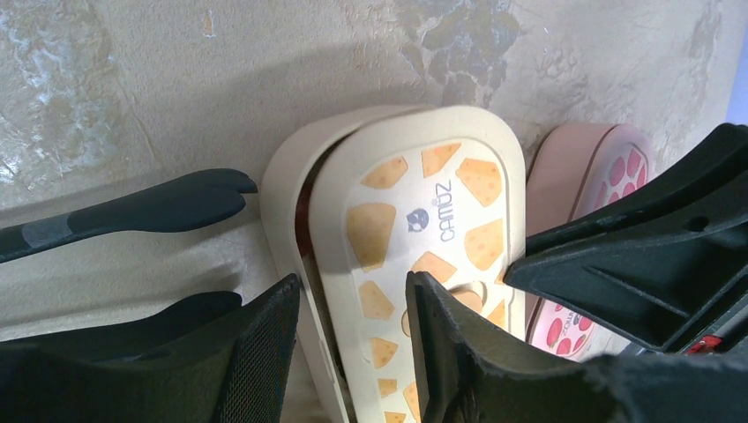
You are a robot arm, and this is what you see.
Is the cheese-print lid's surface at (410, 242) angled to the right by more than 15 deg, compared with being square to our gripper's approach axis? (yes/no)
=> yes
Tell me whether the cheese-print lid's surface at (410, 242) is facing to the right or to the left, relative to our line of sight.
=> right
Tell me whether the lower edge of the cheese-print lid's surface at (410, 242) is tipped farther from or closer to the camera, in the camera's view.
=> farther
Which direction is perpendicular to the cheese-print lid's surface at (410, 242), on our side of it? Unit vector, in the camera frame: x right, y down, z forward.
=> [0.39, 0.30, -0.87]
